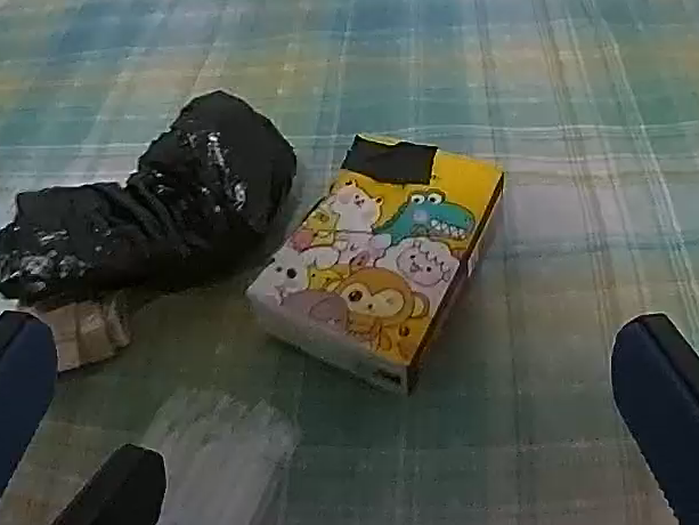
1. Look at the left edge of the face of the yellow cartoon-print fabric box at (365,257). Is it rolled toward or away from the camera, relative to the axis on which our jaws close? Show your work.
Normal (right, down, forward): [-0.13, -0.59, -0.80]
Line between the fingertips: [1.00, 0.00, 0.03]
Result: away
